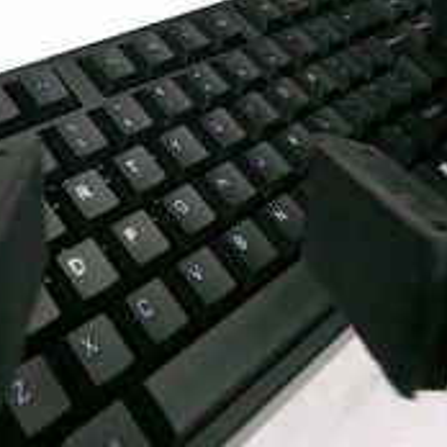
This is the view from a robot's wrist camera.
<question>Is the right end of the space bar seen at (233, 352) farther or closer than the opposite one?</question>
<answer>Farther</answer>
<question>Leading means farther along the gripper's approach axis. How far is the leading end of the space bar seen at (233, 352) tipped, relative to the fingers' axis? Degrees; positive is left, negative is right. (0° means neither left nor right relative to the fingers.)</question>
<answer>-50</answer>
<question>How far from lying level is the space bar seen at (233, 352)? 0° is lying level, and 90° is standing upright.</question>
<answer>0 degrees</answer>
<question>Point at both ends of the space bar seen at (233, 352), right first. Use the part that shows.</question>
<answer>(317, 280) and (147, 425)</answer>
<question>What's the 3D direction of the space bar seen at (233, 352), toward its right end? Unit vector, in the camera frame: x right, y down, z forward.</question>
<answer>[0.66, -0.44, 0.61]</answer>
